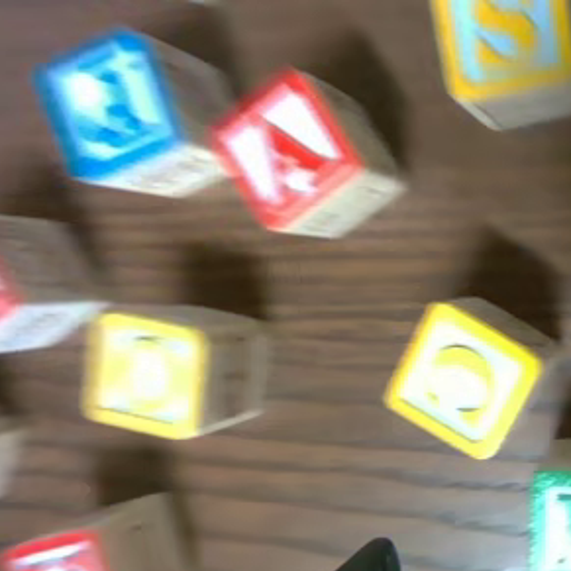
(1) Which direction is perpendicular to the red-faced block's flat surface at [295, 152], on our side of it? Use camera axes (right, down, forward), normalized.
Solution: [-0.54, 0.04, -0.84]
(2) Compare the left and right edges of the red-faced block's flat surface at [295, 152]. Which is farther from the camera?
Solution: Left
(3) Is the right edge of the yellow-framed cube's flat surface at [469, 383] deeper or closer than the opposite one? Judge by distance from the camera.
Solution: Closer
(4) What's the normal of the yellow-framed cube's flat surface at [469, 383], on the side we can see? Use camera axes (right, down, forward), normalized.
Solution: [-0.56, 0.04, -0.83]
